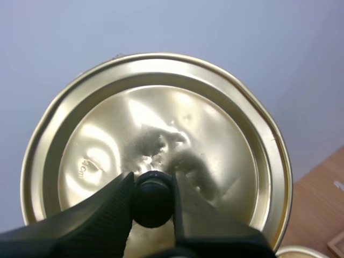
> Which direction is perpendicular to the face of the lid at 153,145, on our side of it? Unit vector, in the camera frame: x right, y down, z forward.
(-0.01, 0.06, -1.00)
